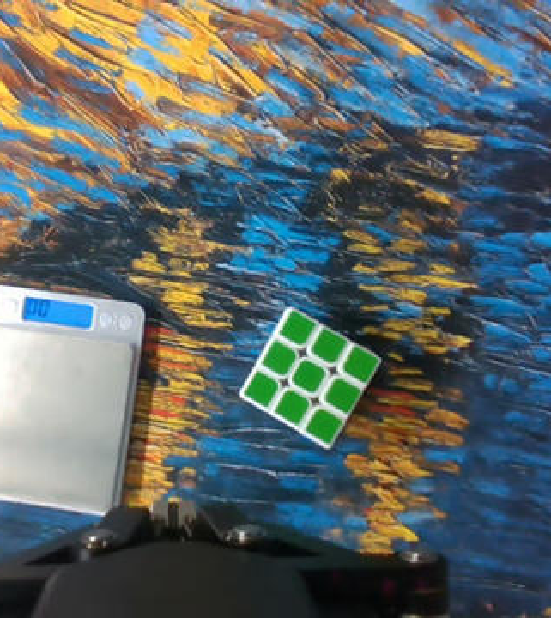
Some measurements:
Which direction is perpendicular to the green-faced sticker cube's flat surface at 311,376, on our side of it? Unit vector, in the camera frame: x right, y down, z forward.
[0.02, -0.02, -1.00]
